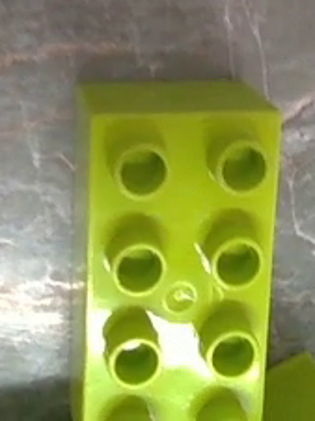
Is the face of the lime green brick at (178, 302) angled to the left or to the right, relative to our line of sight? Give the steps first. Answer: Normal (right, down, forward): x=0.21, y=0.40, z=-0.89
Result: Right.
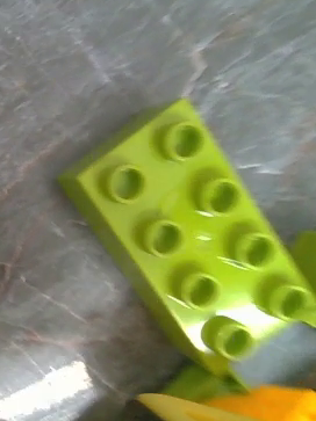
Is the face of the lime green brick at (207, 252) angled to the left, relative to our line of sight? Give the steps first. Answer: Normal (right, down, forward): x=0.44, y=0.08, z=-0.90
Result: No.
